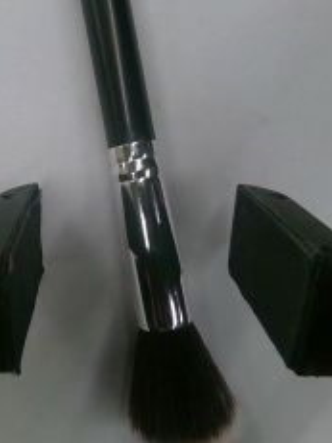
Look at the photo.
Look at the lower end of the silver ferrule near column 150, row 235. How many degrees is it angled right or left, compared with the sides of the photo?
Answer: 12 degrees right.
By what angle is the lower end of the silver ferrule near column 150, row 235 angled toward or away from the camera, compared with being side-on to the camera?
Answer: 4 degrees away from the camera.
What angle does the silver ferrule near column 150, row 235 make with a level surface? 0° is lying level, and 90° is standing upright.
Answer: 5 degrees.
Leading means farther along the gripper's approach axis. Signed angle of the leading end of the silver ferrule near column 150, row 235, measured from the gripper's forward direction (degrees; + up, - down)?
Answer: 72
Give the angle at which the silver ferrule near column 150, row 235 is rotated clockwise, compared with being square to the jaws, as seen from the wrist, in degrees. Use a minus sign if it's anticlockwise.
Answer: -12
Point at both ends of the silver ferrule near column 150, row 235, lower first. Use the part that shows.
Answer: column 169, row 330 and column 131, row 143
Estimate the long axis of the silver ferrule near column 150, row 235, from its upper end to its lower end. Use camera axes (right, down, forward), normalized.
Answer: (0.20, 0.98, 0.04)
